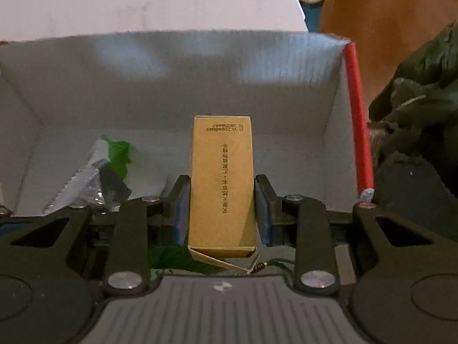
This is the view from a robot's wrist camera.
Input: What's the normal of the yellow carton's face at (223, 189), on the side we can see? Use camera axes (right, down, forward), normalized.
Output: (-0.01, -0.45, -0.89)
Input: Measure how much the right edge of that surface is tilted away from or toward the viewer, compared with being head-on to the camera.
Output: Toward by 2 deg.
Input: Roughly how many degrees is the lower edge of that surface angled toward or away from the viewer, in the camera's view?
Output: Toward by 23 deg.
